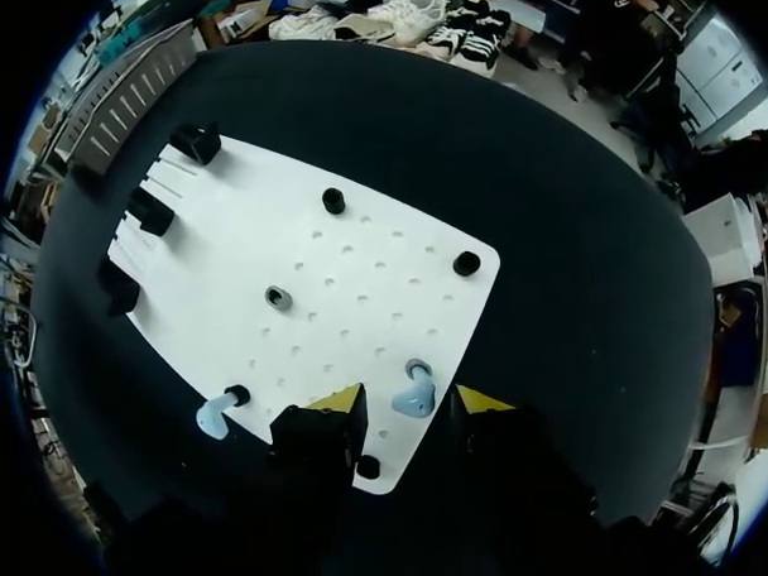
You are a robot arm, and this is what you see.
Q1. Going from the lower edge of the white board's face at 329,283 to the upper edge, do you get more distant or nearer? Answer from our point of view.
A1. More distant.

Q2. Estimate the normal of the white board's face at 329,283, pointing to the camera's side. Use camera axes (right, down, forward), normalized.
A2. x=0.00, y=-0.17, z=-0.99

